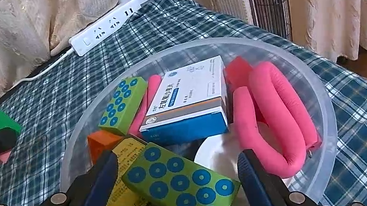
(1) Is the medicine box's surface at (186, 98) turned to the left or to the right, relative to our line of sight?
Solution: left
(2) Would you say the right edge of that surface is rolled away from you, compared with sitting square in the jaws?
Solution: nope
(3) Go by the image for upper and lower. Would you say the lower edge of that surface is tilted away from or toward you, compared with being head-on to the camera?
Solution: toward
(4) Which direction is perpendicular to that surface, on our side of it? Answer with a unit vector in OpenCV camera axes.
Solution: (-0.39, -0.80, -0.46)
